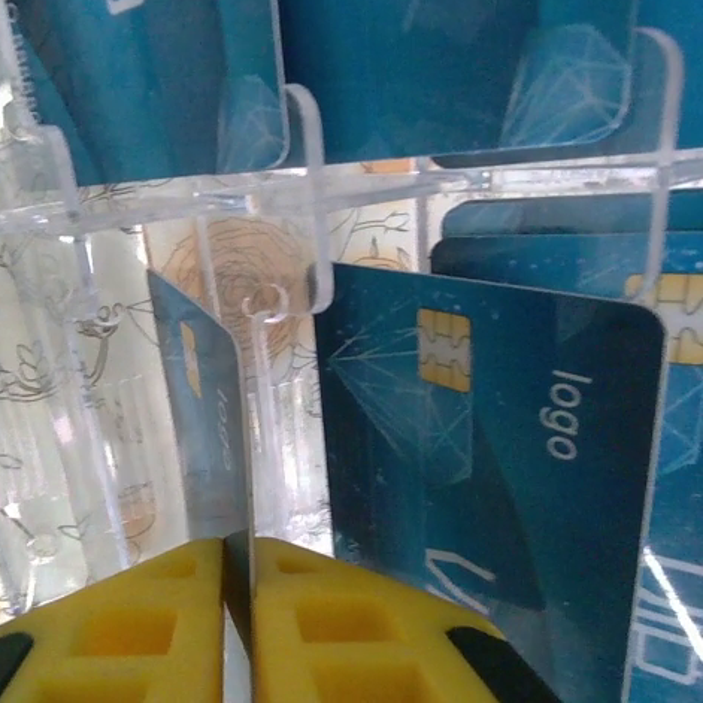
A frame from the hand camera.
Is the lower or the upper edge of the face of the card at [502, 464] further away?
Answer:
Lower
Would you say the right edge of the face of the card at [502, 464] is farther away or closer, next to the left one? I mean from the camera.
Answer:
Closer
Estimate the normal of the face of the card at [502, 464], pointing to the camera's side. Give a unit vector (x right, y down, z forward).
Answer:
(-0.71, 0.28, -0.64)
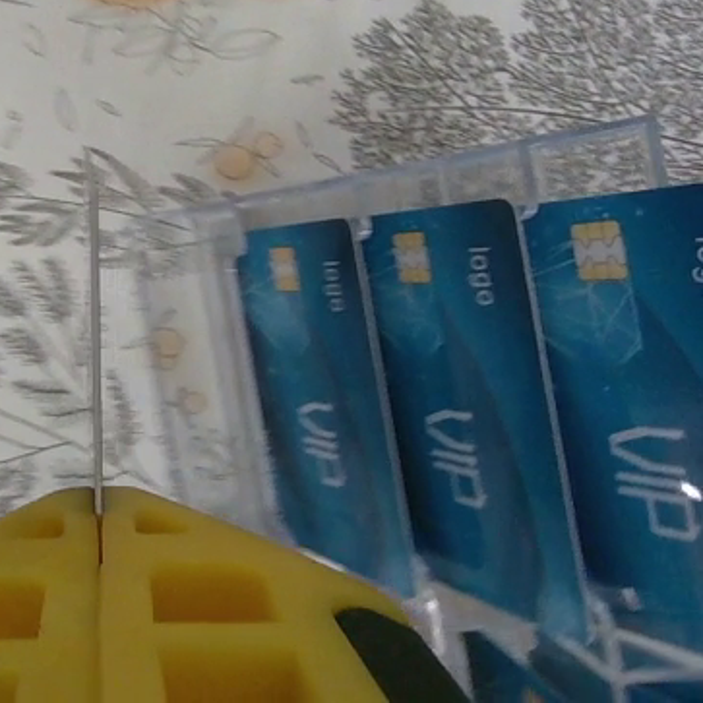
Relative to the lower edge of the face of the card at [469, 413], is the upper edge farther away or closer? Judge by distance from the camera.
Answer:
Closer
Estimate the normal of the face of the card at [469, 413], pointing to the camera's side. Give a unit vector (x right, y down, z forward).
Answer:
(-0.49, 0.24, -0.84)
